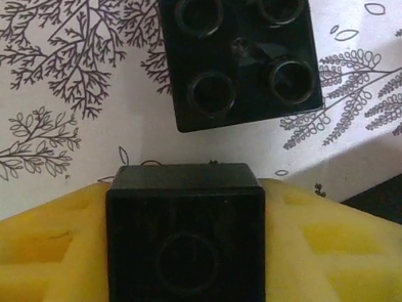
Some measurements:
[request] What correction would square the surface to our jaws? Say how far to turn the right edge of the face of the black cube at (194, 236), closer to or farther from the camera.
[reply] Turn it 3 degrees farther from the camera.
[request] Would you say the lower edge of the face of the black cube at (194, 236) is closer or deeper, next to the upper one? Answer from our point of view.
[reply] Deeper.
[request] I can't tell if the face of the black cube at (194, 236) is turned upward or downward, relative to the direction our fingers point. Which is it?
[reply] Up.
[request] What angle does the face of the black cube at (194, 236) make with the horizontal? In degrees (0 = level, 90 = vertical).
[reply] 6 degrees.
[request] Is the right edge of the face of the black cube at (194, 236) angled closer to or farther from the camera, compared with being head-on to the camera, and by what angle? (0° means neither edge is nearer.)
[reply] 2 degrees closer.
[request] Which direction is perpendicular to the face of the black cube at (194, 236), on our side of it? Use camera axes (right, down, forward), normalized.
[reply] (-0.01, 0.26, -0.97)
